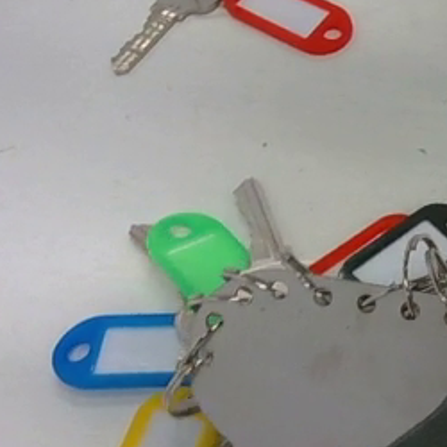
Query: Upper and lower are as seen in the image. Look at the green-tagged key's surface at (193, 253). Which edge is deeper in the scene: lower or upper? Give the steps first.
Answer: Normal (right, down, forward): [-0.17, -0.53, -0.83]
Result: upper
